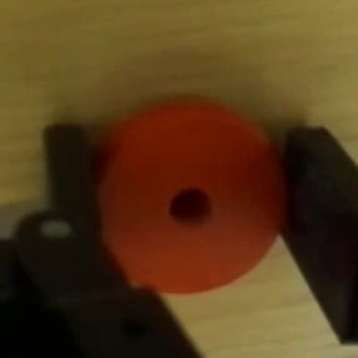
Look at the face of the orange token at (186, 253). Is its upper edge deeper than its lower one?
no

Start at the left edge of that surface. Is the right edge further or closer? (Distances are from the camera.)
further

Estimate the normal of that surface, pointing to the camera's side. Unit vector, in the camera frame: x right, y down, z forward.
x=0.23, y=0.33, z=-0.92

